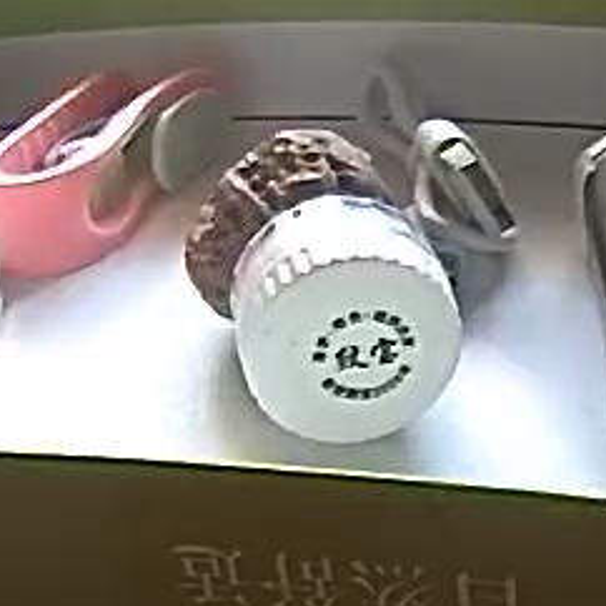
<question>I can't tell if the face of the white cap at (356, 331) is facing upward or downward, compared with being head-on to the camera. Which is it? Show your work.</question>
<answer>Normal (right, down, forward): (0.11, 0.45, -0.89)
Result: Downward.</answer>
